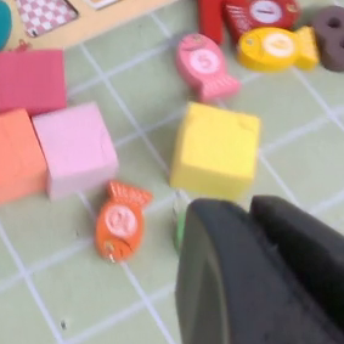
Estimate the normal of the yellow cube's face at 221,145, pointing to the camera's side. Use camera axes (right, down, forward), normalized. (0.14, -0.33, -0.93)
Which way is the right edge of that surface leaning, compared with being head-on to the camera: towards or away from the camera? away
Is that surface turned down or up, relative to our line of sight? up
